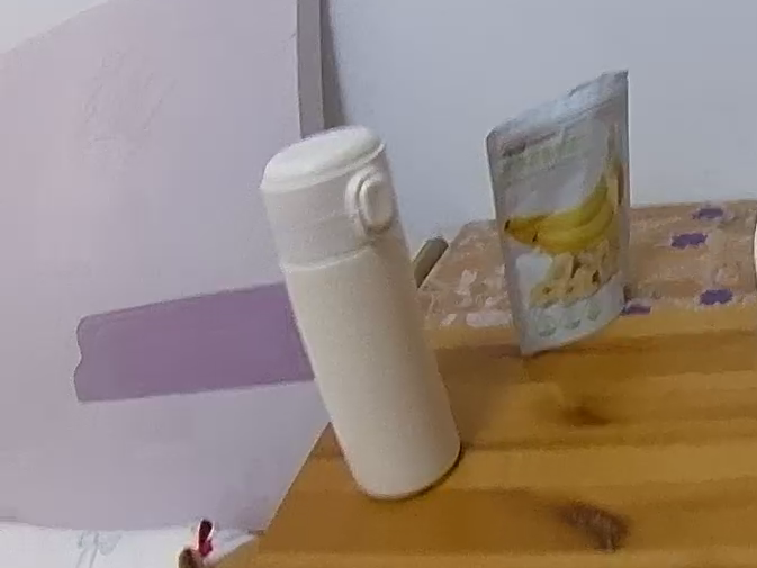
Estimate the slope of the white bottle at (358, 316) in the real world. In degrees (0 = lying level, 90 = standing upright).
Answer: 88°.
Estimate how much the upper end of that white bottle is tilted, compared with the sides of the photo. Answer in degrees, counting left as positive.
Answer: 16
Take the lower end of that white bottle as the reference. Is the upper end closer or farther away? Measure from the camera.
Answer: Closer.
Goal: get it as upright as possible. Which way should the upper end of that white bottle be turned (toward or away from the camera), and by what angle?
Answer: Turn it away from the camera by 2°.
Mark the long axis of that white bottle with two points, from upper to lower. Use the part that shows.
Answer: (314, 136) and (418, 491)
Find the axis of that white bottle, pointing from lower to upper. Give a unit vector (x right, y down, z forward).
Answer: (-0.26, -0.87, -0.41)
